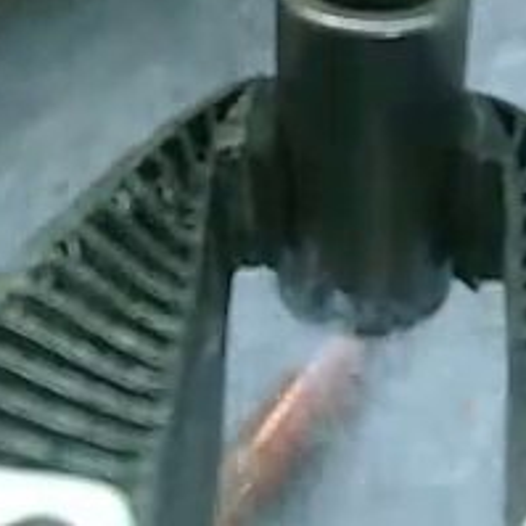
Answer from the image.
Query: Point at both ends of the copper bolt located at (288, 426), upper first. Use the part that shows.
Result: (360, 342) and (210, 517)
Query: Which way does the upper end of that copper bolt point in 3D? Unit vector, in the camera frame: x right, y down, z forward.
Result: x=0.69, y=-0.73, z=0.01
